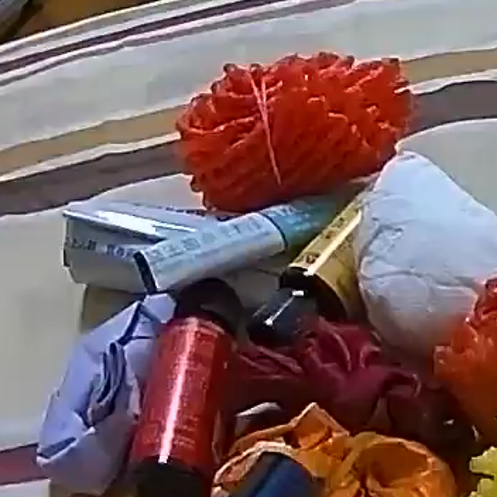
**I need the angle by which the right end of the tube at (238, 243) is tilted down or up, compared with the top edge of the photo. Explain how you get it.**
Ends: right (346, 210); left (131, 277)
Result: Up by 17°.

